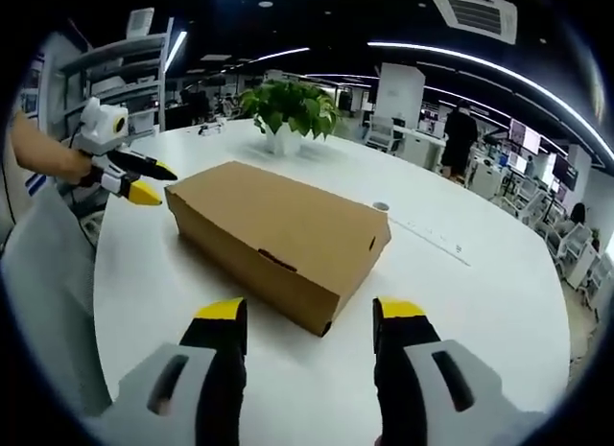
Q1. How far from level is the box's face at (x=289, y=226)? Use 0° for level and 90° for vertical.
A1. 1°

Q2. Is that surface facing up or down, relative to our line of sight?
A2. up

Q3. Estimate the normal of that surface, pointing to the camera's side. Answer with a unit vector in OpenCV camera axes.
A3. (0.08, -0.81, -0.58)

